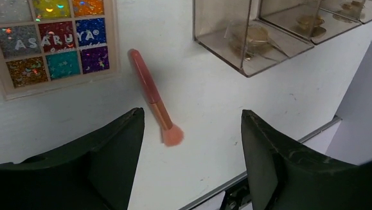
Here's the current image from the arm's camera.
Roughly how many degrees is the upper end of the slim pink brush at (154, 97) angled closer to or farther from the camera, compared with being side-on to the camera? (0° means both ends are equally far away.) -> Closer by 43°.
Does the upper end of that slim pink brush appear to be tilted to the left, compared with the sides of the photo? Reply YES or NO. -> YES
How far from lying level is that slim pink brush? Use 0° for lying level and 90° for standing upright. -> 1°.
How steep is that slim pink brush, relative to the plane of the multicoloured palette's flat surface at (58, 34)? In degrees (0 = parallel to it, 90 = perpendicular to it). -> 0°.
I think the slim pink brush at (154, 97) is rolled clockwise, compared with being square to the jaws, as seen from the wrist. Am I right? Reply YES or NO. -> NO
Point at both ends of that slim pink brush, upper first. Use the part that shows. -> (132, 49) and (175, 145)
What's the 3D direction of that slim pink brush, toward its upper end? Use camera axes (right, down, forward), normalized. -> x=-0.23, y=-0.66, z=-0.71
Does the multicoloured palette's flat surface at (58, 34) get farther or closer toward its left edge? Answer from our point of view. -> Closer.
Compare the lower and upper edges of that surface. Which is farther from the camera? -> Lower.
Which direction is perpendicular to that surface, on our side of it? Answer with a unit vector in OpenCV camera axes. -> x=0.53, y=0.53, z=-0.66
